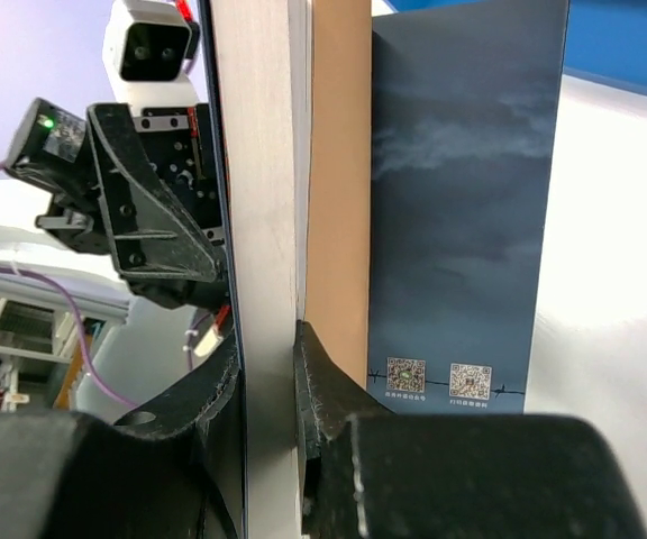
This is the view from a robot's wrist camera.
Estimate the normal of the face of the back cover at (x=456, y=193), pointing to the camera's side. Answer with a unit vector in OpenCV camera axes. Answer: [-0.38, 0.31, -0.87]
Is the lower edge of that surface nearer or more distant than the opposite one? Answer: more distant
